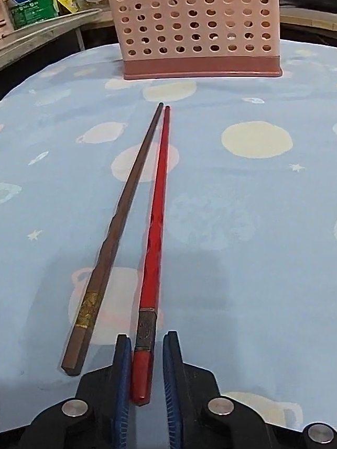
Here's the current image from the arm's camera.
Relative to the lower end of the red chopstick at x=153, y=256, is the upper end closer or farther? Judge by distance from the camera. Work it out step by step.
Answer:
Ends: upper x=167, y=106; lower x=138, y=405
Axis, lower to upper (right, down, forward): [0.04, -0.70, 0.71]
Result: farther
